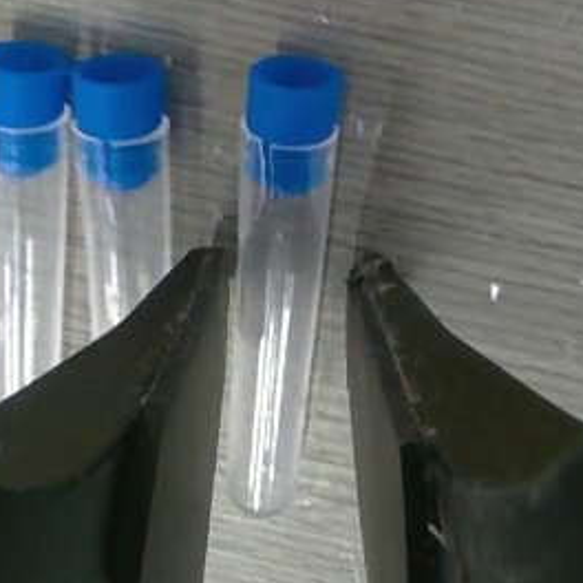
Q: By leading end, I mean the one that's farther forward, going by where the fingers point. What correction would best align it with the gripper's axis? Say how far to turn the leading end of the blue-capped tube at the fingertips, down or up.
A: Turn it down by 75°
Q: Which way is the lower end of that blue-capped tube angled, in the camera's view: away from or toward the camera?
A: Away from the camera
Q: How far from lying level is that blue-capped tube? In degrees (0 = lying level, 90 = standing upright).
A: 6°
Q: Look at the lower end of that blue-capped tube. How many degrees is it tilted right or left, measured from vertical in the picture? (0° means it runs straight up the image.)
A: Left by 5°
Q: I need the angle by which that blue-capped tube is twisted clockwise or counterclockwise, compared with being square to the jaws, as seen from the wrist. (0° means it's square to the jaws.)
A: Clockwise by 5°
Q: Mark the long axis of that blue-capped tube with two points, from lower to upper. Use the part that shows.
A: column 258, row 513 and column 298, row 55
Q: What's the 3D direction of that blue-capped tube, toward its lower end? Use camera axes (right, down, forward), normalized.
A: (-0.07, 0.73, 0.68)
